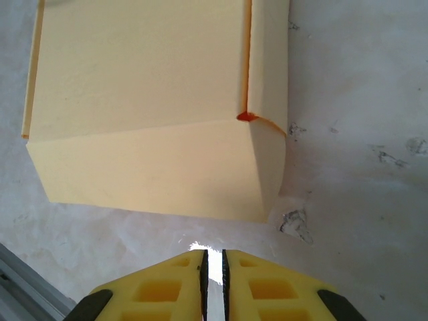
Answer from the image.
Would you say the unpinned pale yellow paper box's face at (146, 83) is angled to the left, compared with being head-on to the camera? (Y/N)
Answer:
Y
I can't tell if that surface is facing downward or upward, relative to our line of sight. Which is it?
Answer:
up
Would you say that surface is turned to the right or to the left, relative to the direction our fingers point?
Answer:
left
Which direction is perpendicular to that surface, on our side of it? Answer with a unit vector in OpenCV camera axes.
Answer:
[-0.48, -0.13, -0.87]
